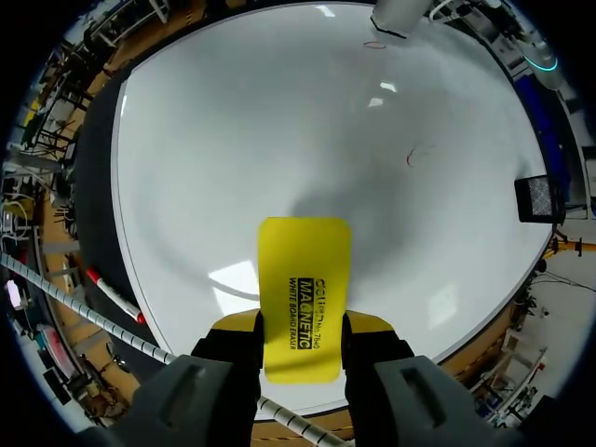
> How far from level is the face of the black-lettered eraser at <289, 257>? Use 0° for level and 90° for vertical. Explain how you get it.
Normal (right, down, forward): x=-0.01, y=-0.05, z=-1.00
Up: x=-0.01, y=-0.01, z=-1.00
Result: 3°
